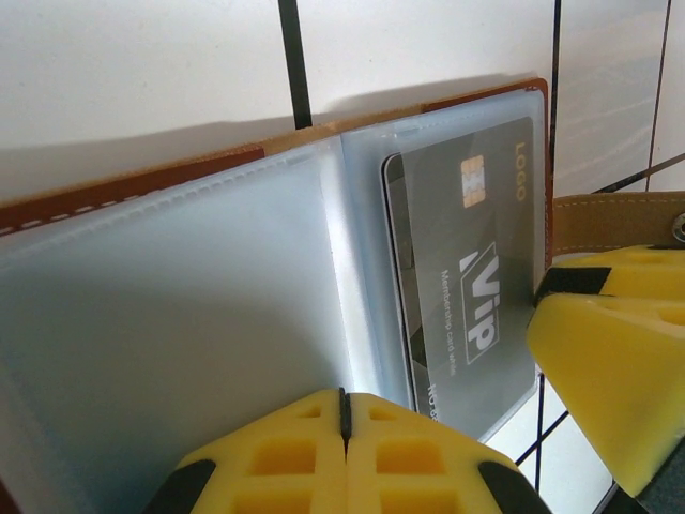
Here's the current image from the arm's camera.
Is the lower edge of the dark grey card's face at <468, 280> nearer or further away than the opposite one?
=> Further away.
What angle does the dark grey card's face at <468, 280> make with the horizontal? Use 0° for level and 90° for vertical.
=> 1 degree.
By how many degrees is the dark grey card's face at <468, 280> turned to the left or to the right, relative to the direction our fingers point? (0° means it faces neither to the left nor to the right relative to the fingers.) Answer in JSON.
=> {"direction": "right", "degrees": 38}
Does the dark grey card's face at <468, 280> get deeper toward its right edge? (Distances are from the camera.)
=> Yes.
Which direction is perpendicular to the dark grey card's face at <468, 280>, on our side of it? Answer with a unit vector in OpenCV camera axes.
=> [0.61, 0.17, -0.78]
